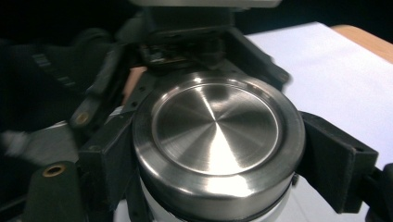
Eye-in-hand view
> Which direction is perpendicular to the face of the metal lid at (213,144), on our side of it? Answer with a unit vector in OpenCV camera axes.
x=0.00, y=-0.64, z=-0.76
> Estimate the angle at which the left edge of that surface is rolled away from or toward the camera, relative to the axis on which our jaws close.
1° away from the camera
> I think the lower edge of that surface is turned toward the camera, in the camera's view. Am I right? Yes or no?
yes
